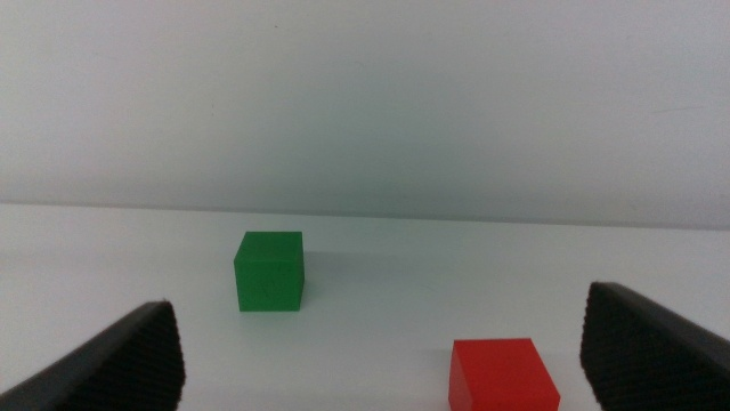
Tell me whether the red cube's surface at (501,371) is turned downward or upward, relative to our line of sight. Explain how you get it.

Normal (right, down, forward): [0.00, -0.88, -0.47]
Result: Up.

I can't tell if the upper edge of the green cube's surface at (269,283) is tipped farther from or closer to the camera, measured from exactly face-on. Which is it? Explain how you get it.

Normal (right, down, forward): [0.05, 0.53, -0.85]
Result: Closer.

